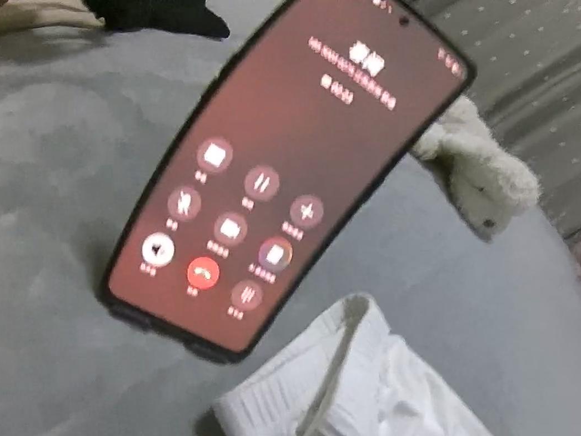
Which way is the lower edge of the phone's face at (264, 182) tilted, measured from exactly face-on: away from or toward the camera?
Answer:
away
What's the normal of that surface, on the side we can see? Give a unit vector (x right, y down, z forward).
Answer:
(0.11, 0.27, -0.96)
